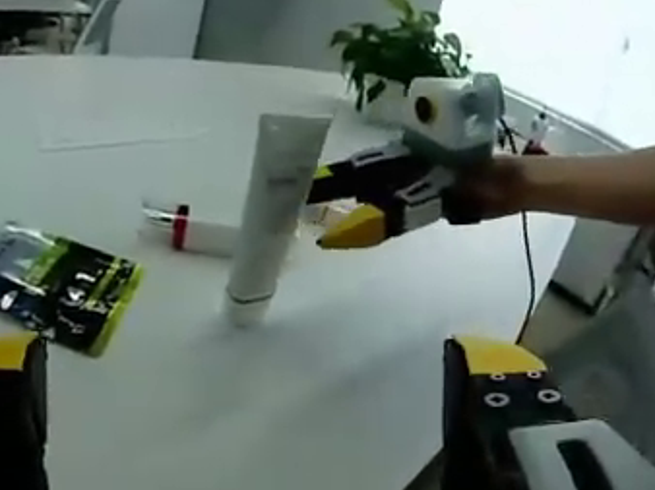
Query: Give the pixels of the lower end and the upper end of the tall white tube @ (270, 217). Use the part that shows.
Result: (240, 325) and (298, 109)
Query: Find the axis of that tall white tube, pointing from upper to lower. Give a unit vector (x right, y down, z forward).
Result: x=-0.29, y=0.82, z=0.50
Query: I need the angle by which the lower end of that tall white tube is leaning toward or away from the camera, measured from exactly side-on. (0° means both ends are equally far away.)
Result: 31° away from the camera
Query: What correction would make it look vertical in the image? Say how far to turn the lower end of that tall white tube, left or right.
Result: Turn it 15° right
